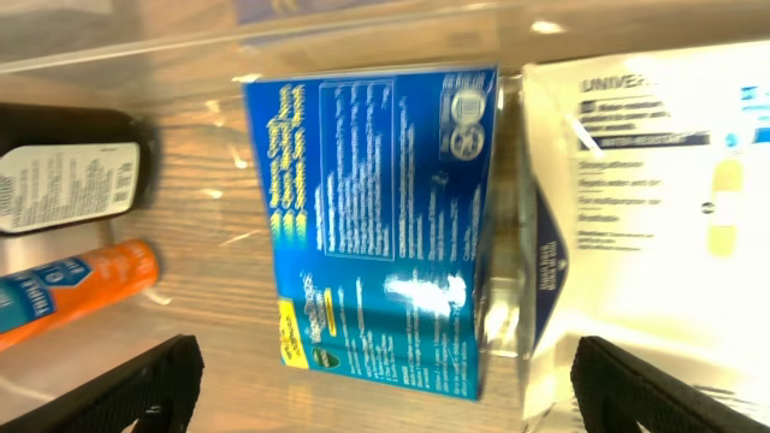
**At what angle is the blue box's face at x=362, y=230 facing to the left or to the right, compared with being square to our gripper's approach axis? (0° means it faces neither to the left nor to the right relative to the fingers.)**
20 degrees left

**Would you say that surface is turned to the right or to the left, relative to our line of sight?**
left

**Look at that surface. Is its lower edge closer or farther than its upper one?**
farther

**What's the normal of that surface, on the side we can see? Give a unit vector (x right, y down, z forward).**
[-0.34, 0.17, -0.93]

